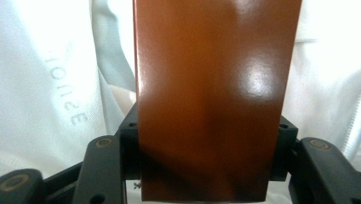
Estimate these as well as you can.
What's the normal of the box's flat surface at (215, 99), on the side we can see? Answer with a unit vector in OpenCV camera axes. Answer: (-0.03, 0.25, -0.97)
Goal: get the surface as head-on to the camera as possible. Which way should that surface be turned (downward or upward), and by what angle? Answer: Turn it up by 14 degrees.
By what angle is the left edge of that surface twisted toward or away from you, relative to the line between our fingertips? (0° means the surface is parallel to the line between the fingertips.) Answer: Away by 2 degrees.
